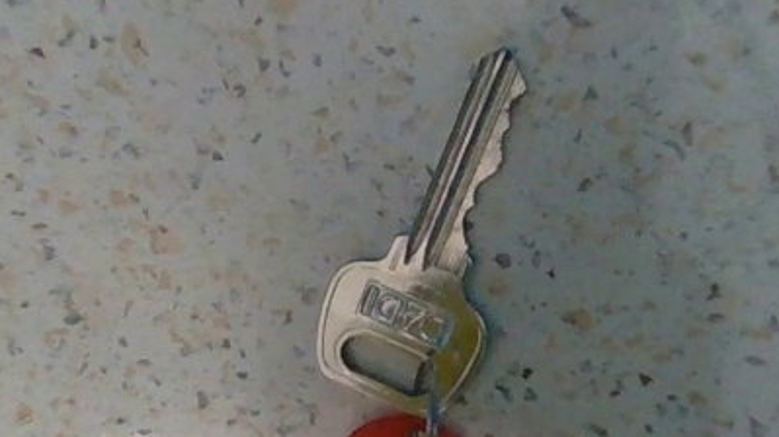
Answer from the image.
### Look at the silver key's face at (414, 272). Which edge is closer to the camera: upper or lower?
upper

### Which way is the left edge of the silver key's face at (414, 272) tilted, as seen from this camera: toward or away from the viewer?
away

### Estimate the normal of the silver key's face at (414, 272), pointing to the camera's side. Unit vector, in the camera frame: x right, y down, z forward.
(-0.22, 0.12, -0.97)

